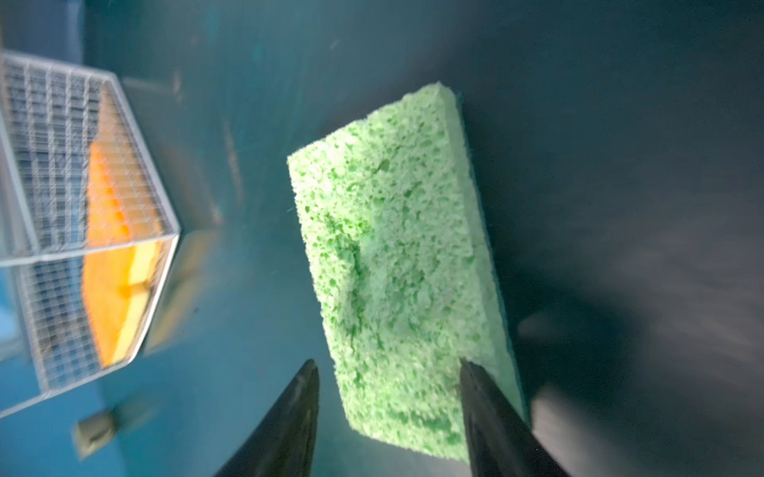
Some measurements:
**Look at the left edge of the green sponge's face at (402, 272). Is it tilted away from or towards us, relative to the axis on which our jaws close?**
away from us

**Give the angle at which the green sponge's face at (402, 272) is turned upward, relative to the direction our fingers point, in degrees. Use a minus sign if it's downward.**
20

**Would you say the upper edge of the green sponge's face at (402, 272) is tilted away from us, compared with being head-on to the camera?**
no

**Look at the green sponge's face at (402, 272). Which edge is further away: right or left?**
the left edge

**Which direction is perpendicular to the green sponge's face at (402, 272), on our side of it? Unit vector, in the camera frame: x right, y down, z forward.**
(-0.54, 0.16, -0.83)

